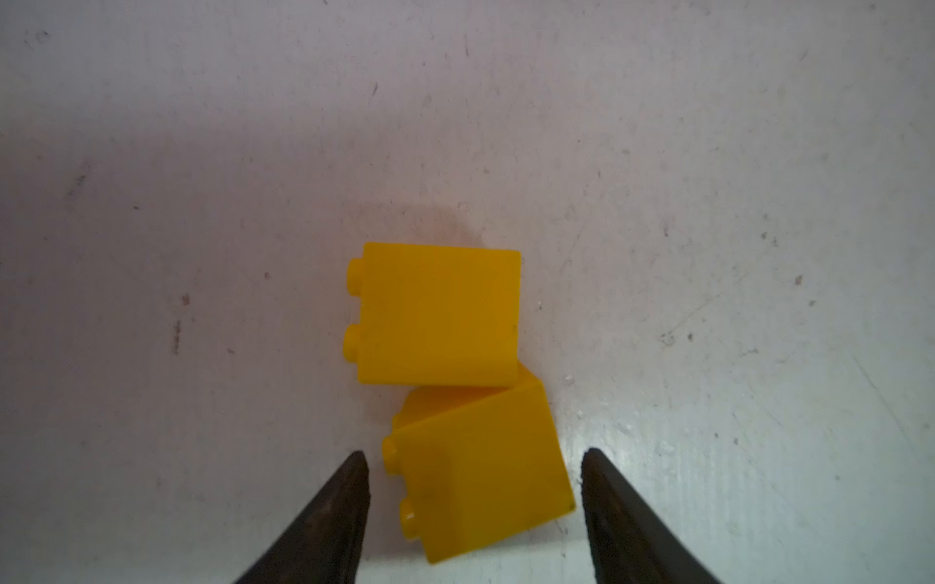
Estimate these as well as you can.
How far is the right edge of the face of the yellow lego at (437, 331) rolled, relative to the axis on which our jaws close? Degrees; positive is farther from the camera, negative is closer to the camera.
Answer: 3
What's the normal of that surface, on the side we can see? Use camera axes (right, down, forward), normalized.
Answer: [0.05, -0.04, -1.00]
